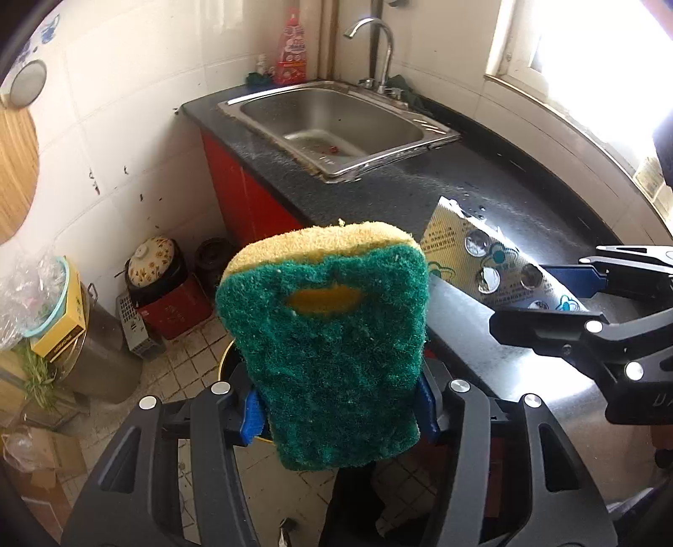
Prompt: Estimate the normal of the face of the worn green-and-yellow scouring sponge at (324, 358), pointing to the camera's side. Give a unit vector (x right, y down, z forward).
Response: x=0.11, y=0.23, z=-0.97

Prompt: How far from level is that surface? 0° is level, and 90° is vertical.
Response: 48 degrees

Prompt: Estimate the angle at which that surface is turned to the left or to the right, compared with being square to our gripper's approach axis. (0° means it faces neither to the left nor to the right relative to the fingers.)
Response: to the right by 6 degrees

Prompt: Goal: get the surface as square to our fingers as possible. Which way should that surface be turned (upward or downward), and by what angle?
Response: turn it downward by 2 degrees

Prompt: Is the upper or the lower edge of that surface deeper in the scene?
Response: the lower edge

